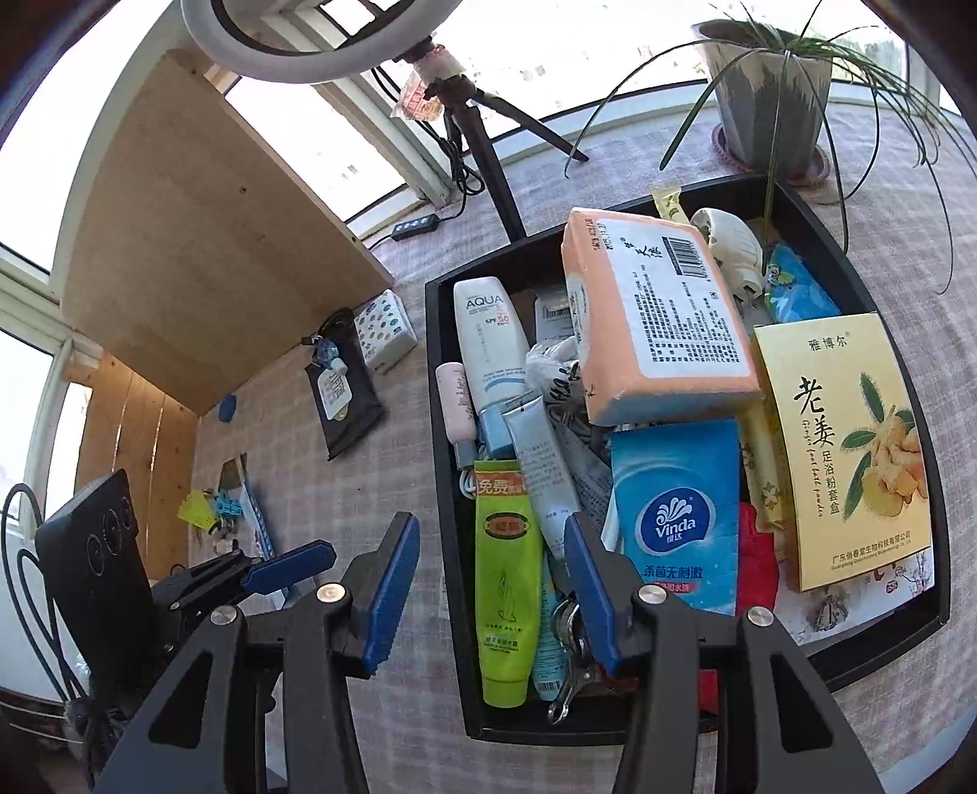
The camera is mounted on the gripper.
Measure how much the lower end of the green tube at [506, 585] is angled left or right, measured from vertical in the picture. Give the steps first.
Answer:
Ends: lower [509, 708]; upper [502, 459]
Result: 1° right
